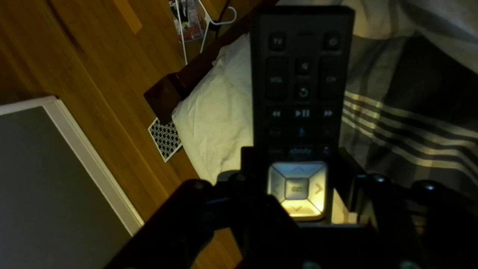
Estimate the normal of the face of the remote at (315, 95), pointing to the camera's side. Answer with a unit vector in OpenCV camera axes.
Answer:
(-0.03, 0.33, -0.94)
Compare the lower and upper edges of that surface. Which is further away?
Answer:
Lower
